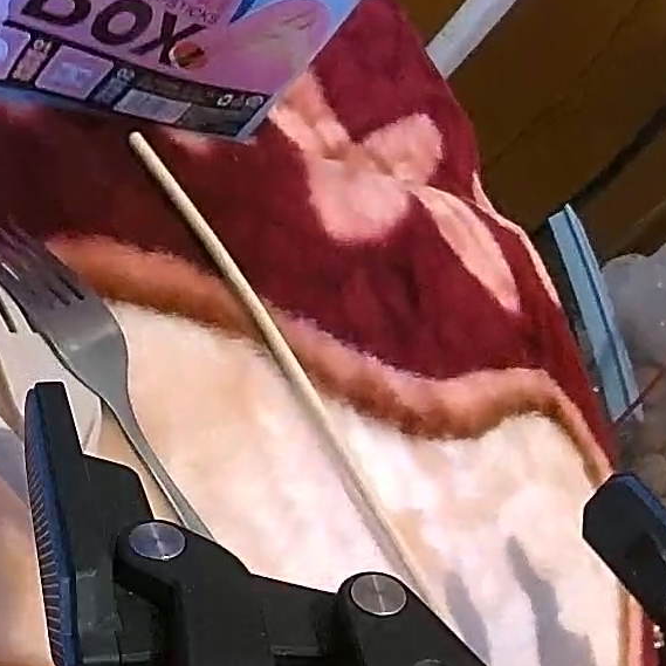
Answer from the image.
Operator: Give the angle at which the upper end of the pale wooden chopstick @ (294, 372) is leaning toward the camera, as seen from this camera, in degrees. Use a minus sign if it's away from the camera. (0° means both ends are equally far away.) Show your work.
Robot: Ends: upper (133, 132); lower (434, 620)
Axis, lower to upper (right, down, forward): [-0.56, -0.83, -0.03]
Result: 3
